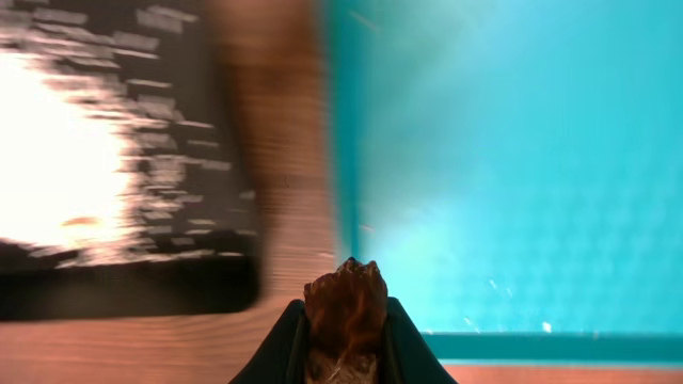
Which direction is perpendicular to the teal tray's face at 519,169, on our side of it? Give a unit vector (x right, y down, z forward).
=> [-0.06, 0.45, -0.89]
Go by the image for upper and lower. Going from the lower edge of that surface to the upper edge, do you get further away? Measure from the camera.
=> nope
